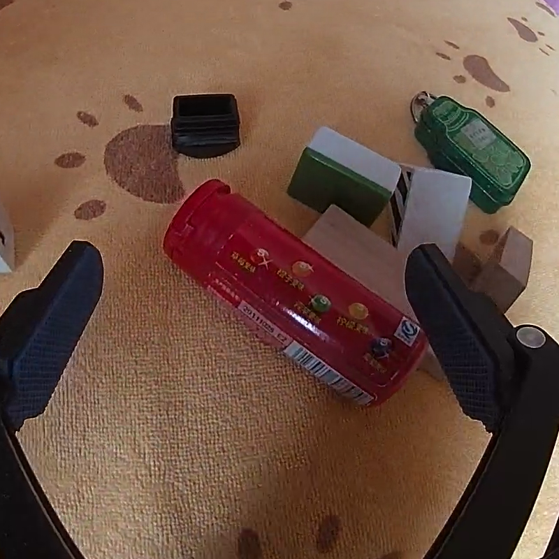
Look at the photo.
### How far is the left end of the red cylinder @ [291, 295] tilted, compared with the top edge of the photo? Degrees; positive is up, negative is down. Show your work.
Ends: left [184, 201]; right [402, 383]
Result: 40

